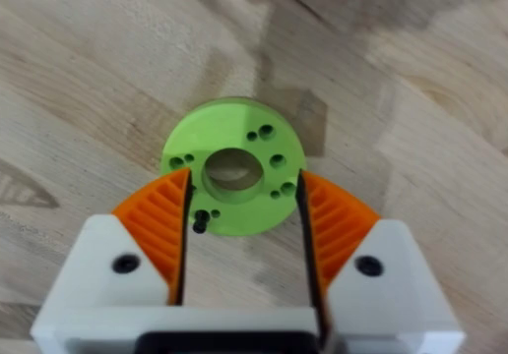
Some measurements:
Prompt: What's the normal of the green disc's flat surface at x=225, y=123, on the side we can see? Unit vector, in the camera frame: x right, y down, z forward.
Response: (-0.02, 0.39, -0.92)

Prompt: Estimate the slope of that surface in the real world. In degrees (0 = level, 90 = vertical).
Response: 1°

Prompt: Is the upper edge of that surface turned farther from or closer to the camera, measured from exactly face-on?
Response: closer

